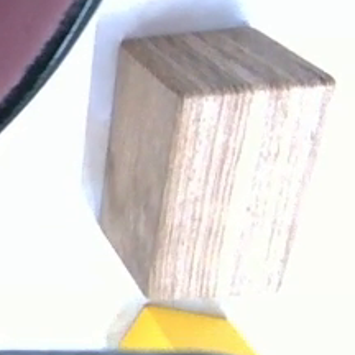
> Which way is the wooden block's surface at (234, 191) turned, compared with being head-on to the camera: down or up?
down
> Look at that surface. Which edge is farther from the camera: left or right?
right
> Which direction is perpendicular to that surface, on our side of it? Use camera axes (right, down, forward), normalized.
[0.39, 0.55, -0.74]
